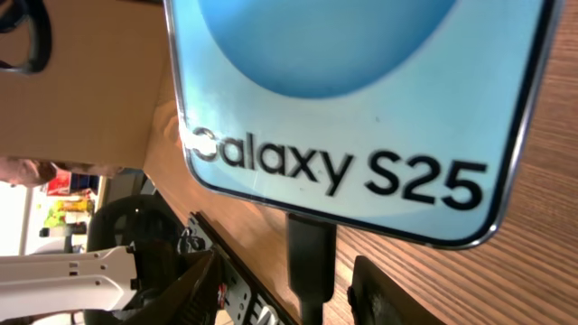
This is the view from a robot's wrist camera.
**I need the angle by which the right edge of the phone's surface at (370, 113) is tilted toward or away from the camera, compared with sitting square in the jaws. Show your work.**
Normal (right, down, forward): (-0.45, 0.31, -0.84)
Line between the fingertips: (1.00, 0.01, 0.00)
Result: 27 degrees toward the camera

